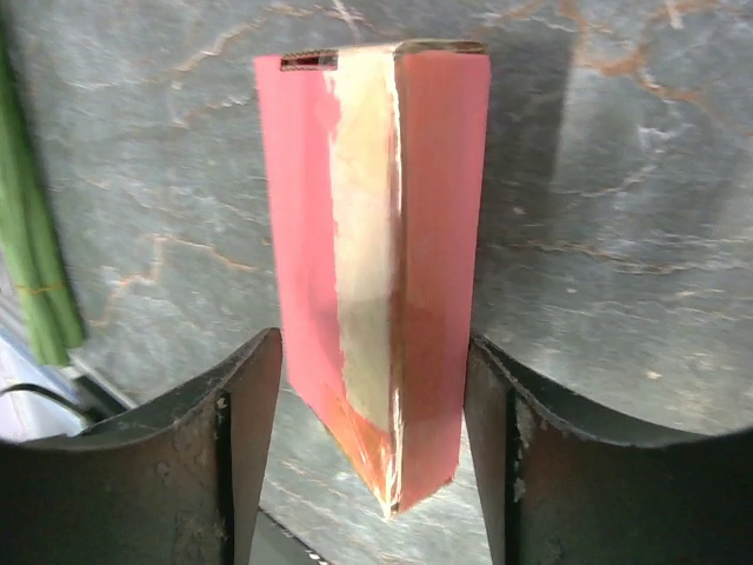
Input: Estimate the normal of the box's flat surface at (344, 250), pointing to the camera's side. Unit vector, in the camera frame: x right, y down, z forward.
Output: (-0.82, 0.22, -0.52)
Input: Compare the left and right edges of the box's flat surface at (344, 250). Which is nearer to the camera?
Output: right
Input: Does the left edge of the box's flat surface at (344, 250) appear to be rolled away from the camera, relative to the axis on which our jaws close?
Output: yes
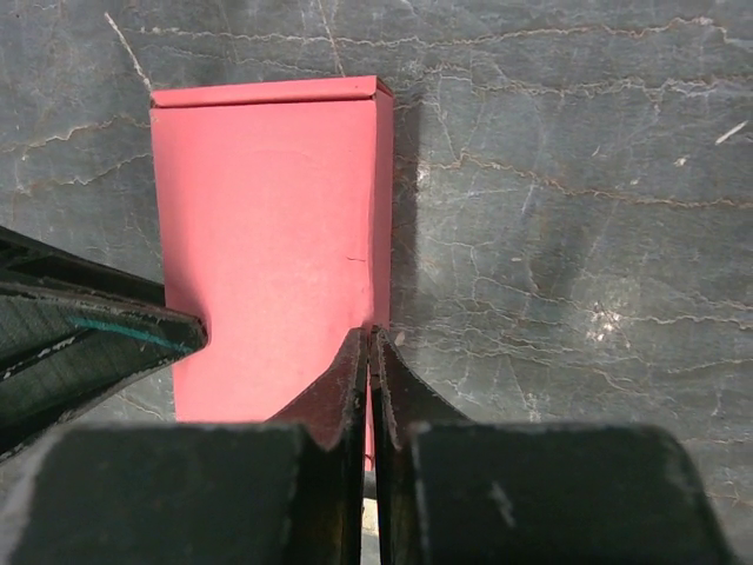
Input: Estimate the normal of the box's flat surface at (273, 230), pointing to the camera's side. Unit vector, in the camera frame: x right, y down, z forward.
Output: (-0.28, 0.20, -0.94)
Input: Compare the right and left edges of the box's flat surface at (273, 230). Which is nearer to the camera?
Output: right
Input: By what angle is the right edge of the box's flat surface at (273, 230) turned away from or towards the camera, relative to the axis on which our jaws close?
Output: 17 degrees towards
